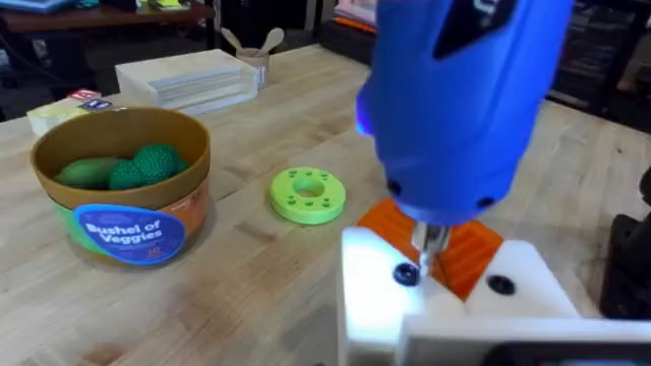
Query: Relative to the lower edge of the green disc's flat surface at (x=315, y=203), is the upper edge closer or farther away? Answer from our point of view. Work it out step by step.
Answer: Normal (right, down, forward): x=0.10, y=-0.79, z=-0.61
Result: farther away
